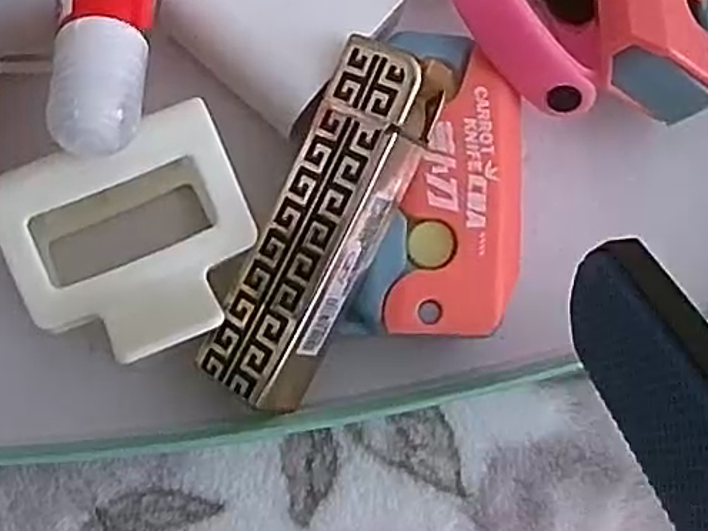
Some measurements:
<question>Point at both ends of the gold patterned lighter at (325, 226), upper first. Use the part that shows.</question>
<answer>(401, 46) and (243, 402)</answer>
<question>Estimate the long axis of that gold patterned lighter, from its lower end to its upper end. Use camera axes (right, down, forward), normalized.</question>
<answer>x=0.40, y=-0.91, z=-0.08</answer>
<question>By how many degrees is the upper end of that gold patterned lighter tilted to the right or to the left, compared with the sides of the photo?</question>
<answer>to the right by 24°</answer>
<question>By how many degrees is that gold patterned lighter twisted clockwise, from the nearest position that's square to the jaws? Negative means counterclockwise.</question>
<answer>26</answer>
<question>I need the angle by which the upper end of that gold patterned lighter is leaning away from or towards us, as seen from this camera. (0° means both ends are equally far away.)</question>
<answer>towards us by 3°</answer>
